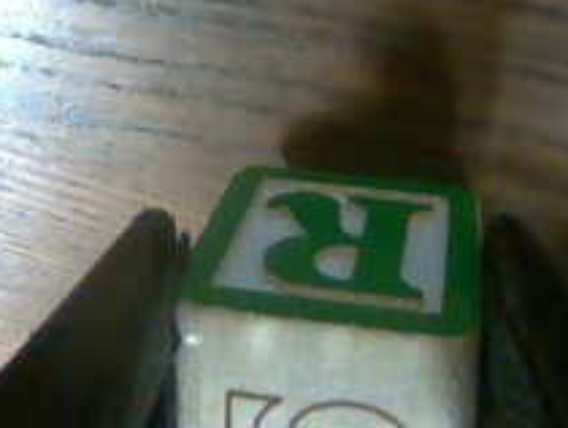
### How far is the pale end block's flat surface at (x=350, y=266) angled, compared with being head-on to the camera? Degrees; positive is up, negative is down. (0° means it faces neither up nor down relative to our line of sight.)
54

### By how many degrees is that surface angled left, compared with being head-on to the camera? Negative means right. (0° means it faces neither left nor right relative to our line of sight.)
-4

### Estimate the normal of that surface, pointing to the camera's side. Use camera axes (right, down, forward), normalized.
(0.01, -0.84, -0.55)

